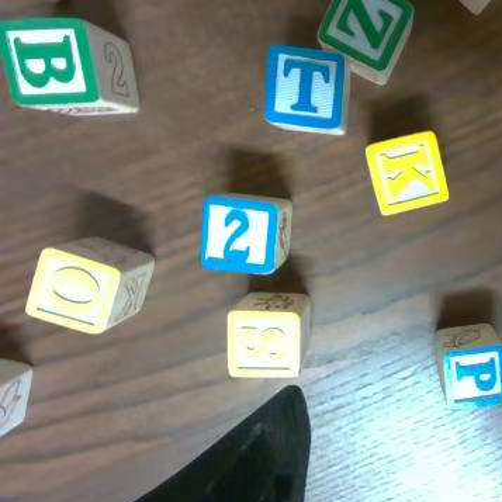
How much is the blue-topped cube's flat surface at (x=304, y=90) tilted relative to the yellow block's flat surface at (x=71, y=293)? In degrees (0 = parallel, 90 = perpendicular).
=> 3 degrees
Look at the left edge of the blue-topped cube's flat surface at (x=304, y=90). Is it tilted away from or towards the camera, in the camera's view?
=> away from the camera
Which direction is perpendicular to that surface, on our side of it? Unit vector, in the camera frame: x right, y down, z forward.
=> x=-0.25, y=0.17, z=-0.95
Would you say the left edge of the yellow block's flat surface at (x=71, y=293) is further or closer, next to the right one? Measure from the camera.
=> further
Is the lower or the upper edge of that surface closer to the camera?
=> the upper edge
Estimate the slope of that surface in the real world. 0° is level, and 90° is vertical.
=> 4 degrees
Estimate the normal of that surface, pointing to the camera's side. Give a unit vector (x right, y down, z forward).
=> x=-0.23, y=0.21, z=-0.95
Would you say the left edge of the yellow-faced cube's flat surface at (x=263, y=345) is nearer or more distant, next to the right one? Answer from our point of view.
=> more distant
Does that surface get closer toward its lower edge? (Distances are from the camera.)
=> no
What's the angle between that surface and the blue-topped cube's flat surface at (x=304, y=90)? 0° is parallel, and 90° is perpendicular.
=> 0 degrees
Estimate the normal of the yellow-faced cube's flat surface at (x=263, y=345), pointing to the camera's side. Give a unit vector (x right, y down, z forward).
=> x=-0.25, y=0.17, z=-0.95
